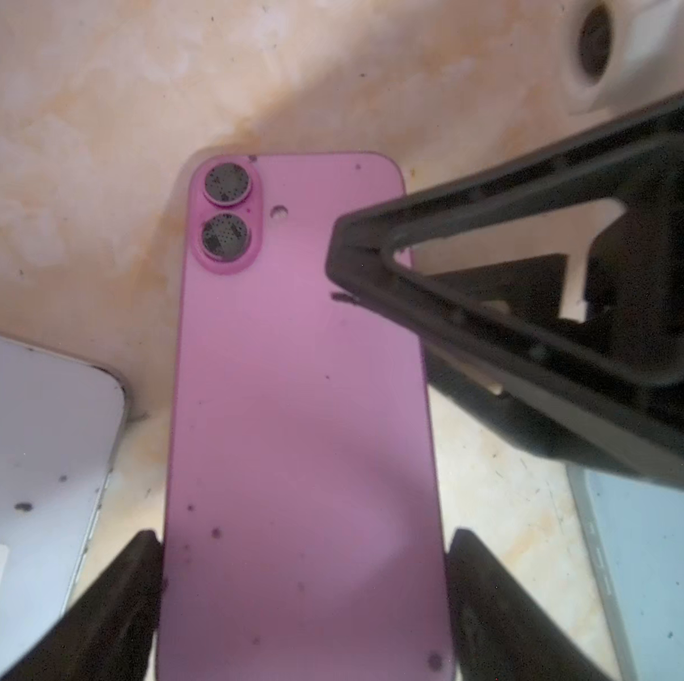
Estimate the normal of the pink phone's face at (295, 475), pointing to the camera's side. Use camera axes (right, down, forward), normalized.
x=0.09, y=-0.30, z=-0.95
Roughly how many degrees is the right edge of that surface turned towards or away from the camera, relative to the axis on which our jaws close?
1 degree towards the camera
